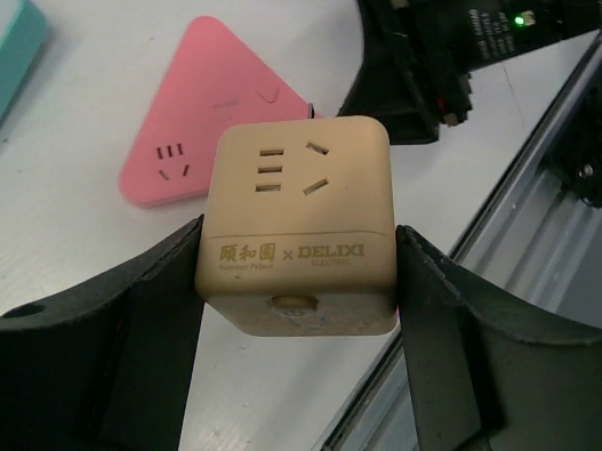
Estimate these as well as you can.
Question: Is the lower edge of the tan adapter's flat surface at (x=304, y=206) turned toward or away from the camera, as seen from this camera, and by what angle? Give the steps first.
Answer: Normal (right, down, forward): x=-0.17, y=-0.46, z=-0.87
Result: 30° toward

